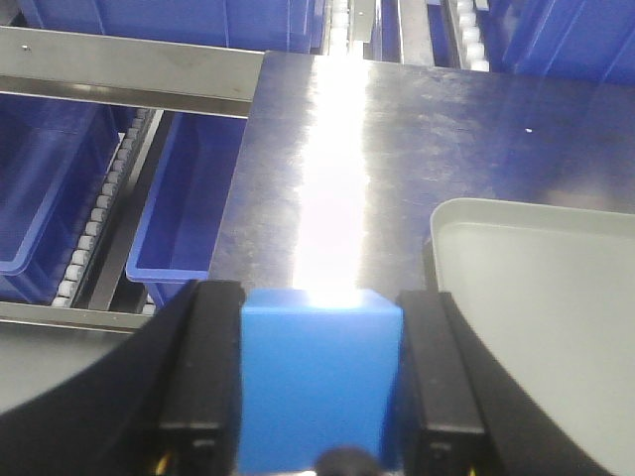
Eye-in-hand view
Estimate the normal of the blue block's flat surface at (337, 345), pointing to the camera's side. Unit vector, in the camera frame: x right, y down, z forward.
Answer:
[0.16, 0.21, -0.97]
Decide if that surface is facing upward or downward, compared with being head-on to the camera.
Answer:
down
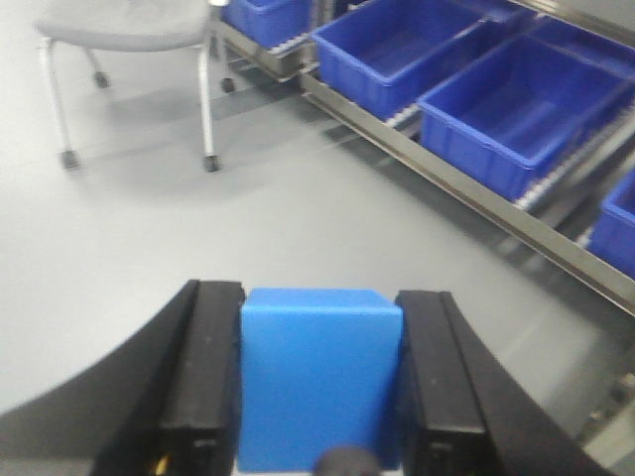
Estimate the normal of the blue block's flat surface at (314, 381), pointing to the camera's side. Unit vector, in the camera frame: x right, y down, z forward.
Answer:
[0.01, 0.27, -0.96]
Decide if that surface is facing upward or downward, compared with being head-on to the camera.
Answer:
down
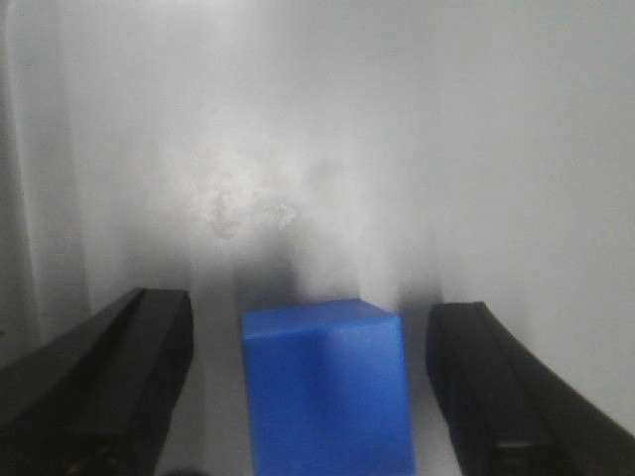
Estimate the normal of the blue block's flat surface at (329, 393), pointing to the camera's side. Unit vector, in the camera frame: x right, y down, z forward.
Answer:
[0.18, -0.04, -0.98]
